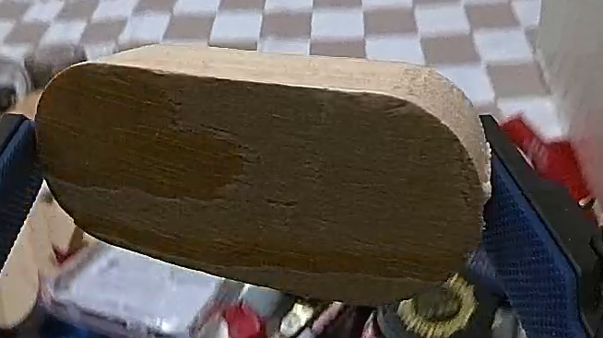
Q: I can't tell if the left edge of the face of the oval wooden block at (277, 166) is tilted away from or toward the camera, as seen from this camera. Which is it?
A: Away
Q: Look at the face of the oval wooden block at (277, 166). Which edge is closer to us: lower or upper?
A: Upper
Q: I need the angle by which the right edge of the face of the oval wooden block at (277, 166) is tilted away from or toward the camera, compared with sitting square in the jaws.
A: Toward by 18°
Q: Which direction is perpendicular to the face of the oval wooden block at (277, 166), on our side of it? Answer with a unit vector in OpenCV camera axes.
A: x=-0.23, y=0.50, z=-0.84
